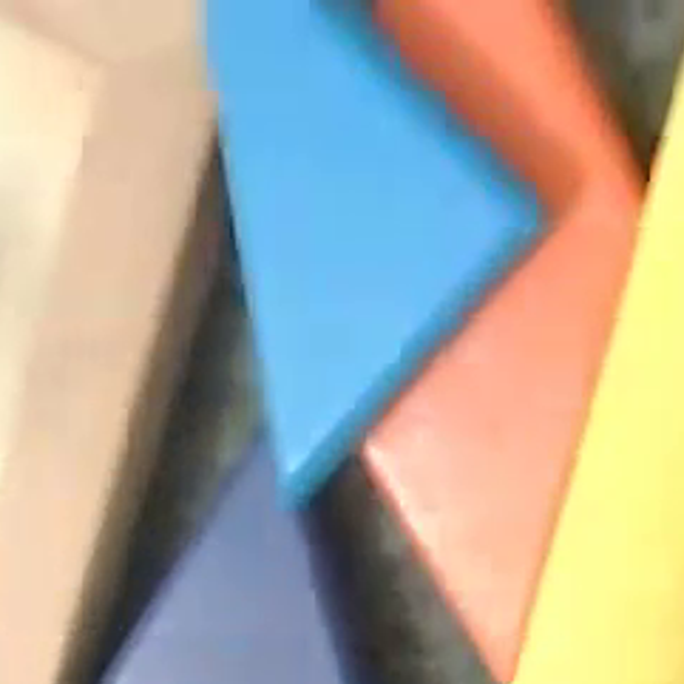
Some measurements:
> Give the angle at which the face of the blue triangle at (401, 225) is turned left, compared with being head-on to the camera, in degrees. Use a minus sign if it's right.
19
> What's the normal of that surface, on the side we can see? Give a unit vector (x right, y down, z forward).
[-0.37, 0.13, -0.92]
